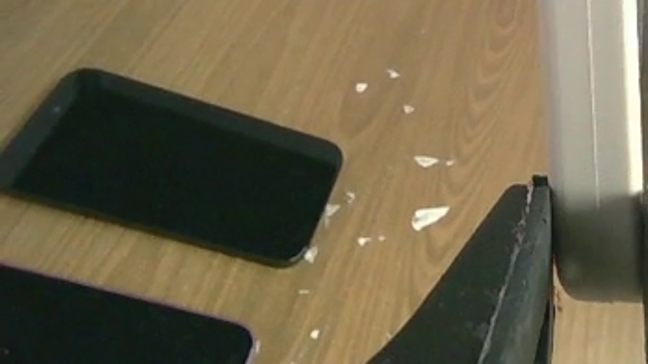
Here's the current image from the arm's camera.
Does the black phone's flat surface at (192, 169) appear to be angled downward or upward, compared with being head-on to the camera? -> Upward.
